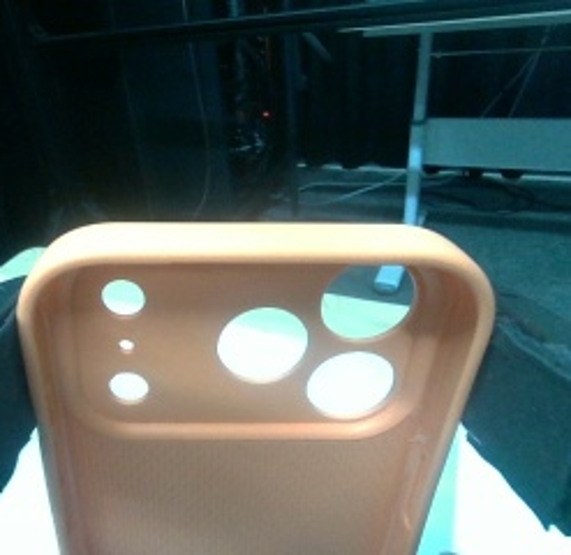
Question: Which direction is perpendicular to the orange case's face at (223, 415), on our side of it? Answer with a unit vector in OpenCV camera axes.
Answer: [0.16, 0.35, -0.92]

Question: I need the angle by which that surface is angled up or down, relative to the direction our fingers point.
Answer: 2 degrees down

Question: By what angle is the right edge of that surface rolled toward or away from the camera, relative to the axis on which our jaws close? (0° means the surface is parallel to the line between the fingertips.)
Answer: 1 degree toward the camera

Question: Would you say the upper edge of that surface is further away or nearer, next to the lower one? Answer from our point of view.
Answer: Nearer

